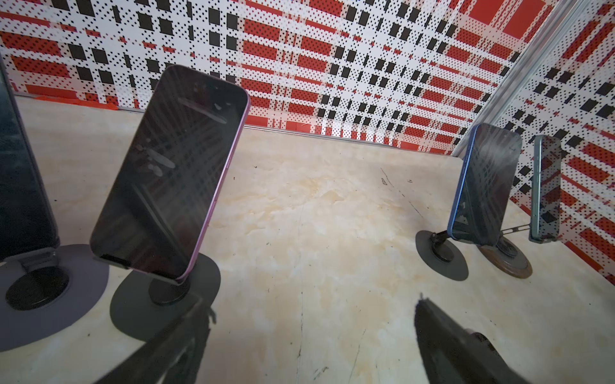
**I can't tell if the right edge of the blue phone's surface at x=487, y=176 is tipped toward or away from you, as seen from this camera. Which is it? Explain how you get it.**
Normal (right, down, forward): [0.11, 0.11, -0.99]
Result: away

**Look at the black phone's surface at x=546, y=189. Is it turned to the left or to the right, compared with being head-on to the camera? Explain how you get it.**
Normal (right, down, forward): [0.38, 0.02, -0.93]
Result: right

